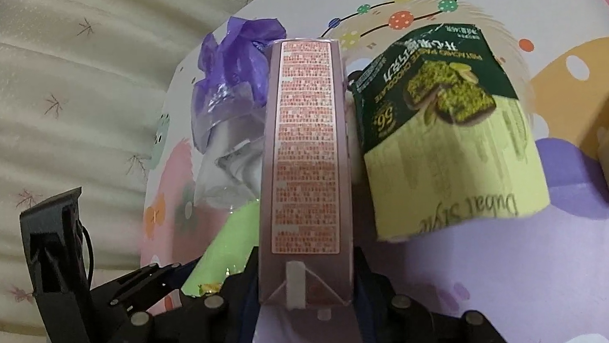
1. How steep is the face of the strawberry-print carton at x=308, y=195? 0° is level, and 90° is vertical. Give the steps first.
Normal (right, down, forward): x=-0.02, y=-0.35, z=-0.94
Up: x=-0.63, y=-0.23, z=-0.75
Result: 38°
